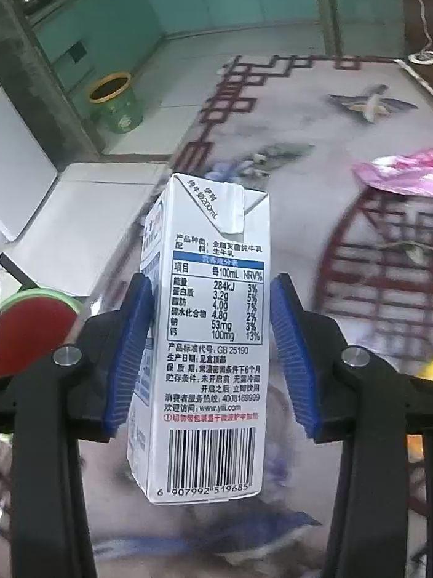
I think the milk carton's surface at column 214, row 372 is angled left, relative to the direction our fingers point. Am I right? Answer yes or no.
no

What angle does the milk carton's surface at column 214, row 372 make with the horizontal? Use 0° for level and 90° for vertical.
41 deg

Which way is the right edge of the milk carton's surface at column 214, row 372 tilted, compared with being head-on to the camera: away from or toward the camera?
away

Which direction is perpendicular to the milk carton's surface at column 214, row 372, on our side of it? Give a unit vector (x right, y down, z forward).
[0.37, -0.14, -0.92]

